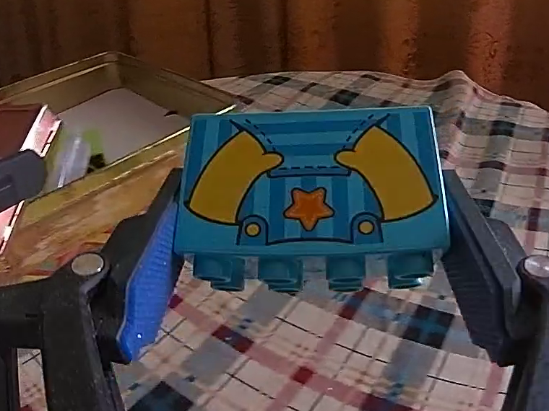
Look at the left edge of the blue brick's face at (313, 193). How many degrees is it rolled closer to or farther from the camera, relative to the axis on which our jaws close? farther by 4 deg
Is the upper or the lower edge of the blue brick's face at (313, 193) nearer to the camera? lower
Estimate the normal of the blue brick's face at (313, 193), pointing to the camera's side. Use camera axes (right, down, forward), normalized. (-0.14, -0.34, -0.93)
